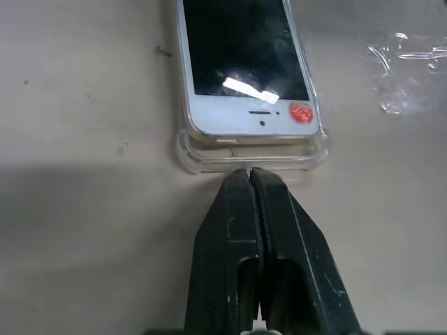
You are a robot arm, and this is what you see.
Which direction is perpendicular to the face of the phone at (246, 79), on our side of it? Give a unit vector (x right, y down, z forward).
[0.24, -0.33, -0.91]
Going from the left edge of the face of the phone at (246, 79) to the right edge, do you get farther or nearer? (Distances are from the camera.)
farther
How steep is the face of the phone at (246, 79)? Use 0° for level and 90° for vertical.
6 deg
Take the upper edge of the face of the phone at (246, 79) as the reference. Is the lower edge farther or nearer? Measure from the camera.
nearer
